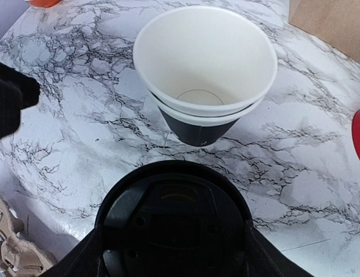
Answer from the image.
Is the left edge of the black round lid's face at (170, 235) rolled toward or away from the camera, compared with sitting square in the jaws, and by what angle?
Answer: 2° away from the camera
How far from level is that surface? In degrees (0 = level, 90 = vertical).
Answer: 5°
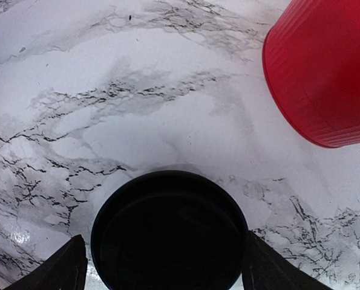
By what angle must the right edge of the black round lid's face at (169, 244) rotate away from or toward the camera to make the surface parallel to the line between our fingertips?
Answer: Turn it 1° away from the camera
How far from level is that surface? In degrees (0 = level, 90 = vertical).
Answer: 2°
